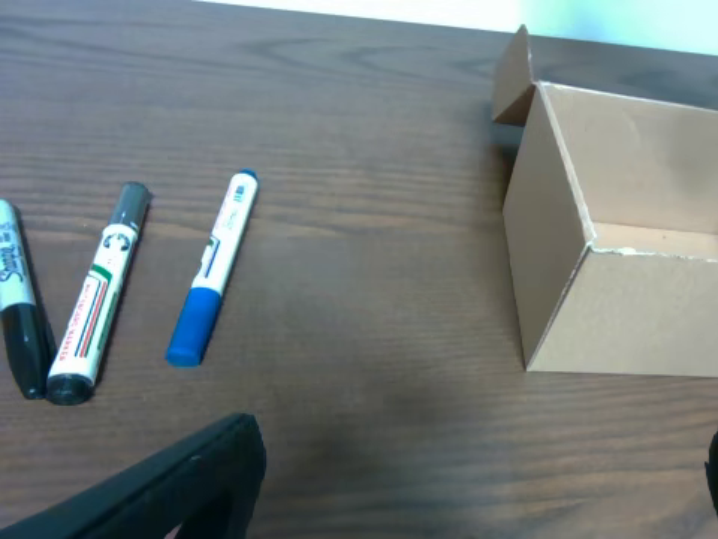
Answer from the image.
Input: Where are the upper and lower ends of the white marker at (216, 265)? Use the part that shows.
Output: (250, 170) and (181, 366)
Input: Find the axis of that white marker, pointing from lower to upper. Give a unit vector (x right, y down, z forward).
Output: [0.07, -0.76, 0.65]
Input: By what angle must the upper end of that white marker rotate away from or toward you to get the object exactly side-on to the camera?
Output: Turn it toward me by 40°.
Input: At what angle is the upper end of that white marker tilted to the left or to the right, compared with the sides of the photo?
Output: To the right by 19°.
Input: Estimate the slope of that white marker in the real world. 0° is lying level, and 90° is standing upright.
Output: 2°.
